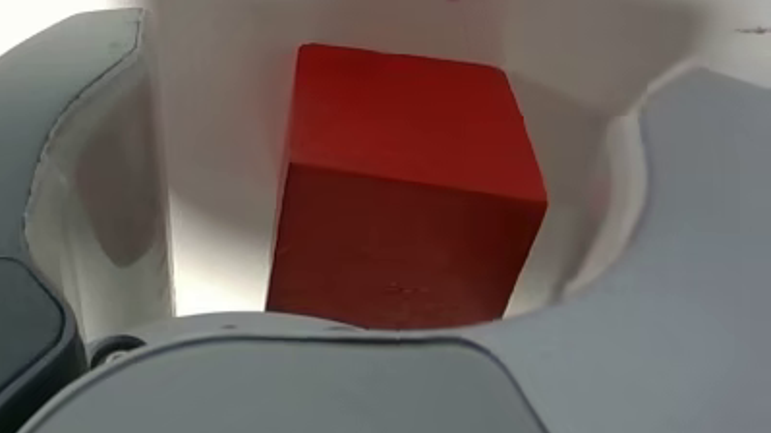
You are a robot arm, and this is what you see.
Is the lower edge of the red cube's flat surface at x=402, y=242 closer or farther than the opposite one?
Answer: Farther.
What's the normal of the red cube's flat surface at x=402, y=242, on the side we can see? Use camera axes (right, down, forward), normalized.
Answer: [0.01, 0.57, -0.82]
